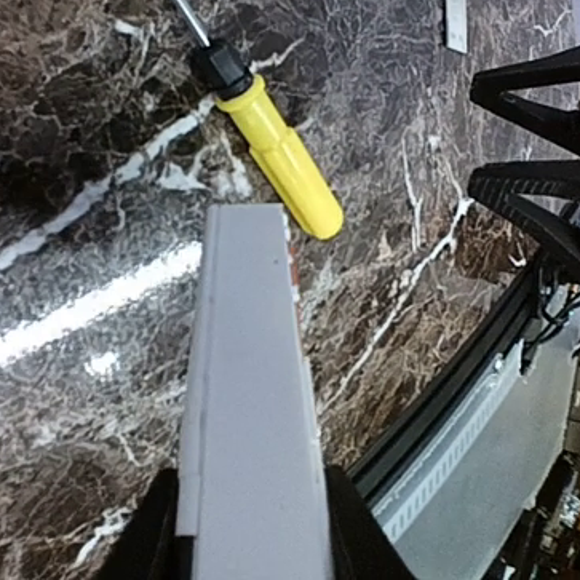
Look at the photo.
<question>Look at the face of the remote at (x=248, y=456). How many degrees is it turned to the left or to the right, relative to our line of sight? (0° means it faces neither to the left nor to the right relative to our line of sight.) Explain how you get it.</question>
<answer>Normal (right, down, forward): [0.06, -0.78, -0.63]
Result: right by 2°</answer>
